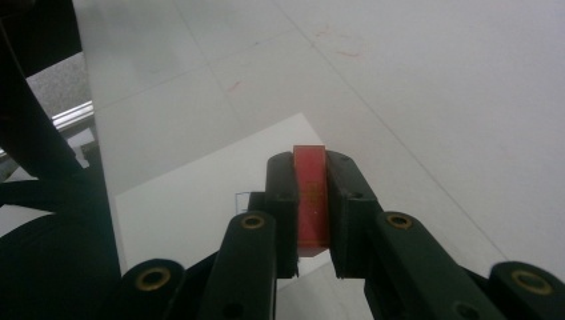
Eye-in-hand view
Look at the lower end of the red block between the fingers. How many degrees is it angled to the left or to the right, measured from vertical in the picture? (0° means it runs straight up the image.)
right by 3 degrees
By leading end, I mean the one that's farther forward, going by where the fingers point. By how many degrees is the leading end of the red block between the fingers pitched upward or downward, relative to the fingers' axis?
up by 43 degrees
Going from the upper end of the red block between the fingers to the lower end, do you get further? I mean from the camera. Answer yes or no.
no
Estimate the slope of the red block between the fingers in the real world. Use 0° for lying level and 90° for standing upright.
2 degrees
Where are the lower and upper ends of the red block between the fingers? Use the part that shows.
<315, 256> and <309, 145>
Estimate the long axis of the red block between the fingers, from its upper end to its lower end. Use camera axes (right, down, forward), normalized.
(0.00, 0.88, -0.48)
